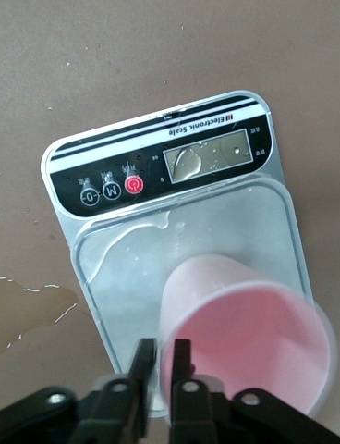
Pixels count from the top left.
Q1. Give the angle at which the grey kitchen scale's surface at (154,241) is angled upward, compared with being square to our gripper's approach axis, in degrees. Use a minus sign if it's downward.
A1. 1

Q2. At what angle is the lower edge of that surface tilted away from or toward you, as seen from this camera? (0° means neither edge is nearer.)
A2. Away by 7°

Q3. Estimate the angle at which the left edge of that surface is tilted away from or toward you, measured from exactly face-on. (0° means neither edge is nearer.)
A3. Away by 5°

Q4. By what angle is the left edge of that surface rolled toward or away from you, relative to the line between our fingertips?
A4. 0°

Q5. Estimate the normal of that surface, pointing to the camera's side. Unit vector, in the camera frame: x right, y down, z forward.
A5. [-0.04, 0.06, -1.00]

